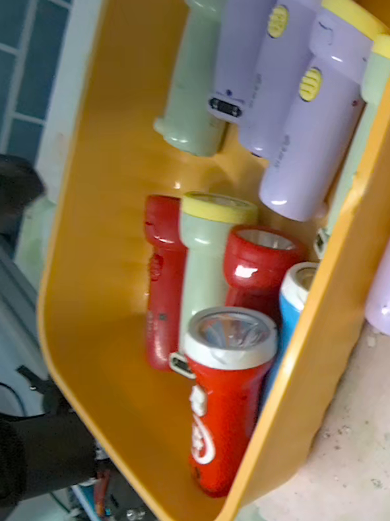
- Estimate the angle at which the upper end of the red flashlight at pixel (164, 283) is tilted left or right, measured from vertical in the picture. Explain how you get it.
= Ends: upper (165, 195); lower (163, 369)
Result: 1° right.
